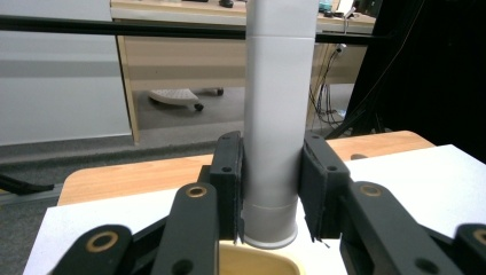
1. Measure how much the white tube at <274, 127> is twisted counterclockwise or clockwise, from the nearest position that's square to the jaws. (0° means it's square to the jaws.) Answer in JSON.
{"direction": "clockwise", "degrees": 2}
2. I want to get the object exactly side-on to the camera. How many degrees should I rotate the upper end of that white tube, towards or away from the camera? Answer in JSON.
{"turn": "away", "degrees": 17}
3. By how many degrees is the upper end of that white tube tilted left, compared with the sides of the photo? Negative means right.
-4
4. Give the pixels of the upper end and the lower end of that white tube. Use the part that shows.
<284, 0> and <265, 248>
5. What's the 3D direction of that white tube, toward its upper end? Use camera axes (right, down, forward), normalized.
x=0.04, y=-0.96, z=-0.28
